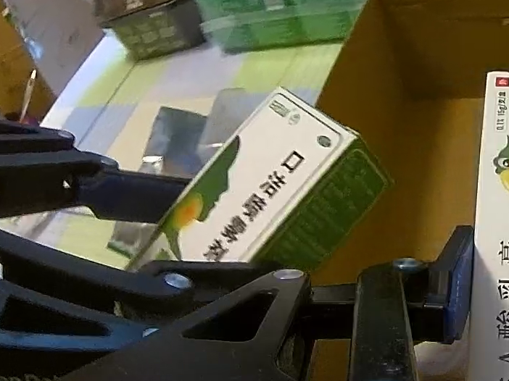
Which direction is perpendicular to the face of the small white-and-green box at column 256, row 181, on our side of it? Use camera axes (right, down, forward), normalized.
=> [-0.58, -0.50, -0.64]
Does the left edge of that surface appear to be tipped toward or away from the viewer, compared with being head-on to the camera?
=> away
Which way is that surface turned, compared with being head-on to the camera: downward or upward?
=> up
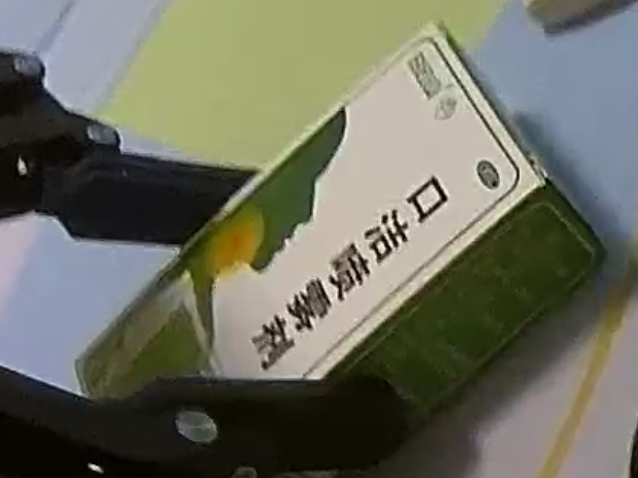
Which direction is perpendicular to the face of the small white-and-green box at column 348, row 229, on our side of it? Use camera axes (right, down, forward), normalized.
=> [-0.59, -0.42, -0.69]
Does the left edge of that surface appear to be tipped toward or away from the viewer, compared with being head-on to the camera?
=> away
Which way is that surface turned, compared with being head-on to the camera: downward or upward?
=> up
